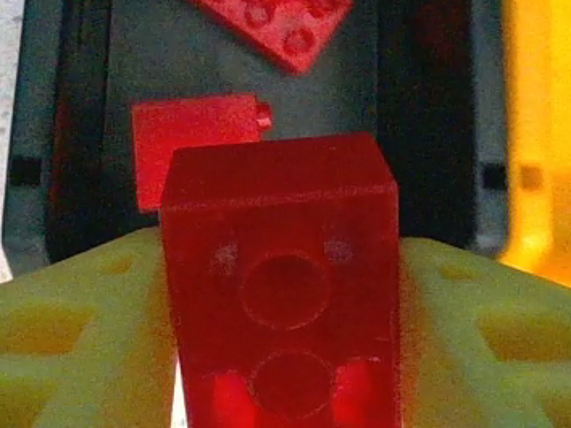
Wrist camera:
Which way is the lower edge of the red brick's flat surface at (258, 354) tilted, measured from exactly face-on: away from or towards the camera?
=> away from the camera
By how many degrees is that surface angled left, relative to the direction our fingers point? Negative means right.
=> -4
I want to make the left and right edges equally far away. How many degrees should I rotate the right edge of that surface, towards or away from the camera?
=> turn it 2° towards the camera
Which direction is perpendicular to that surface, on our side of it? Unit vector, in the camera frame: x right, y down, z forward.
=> (0.07, 0.47, -0.88)
